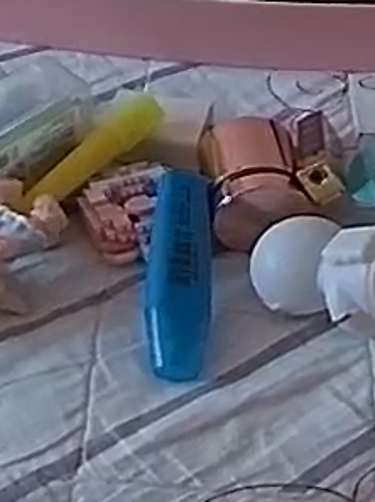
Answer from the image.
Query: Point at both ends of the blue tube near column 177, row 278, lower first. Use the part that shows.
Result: column 173, row 385 and column 182, row 170
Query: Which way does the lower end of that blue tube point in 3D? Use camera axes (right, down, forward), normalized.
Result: (-0.04, 0.87, -0.48)
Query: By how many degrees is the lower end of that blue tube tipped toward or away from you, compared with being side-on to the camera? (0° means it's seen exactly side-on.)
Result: 28° toward
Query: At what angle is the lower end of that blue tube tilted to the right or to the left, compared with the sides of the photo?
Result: 2° left
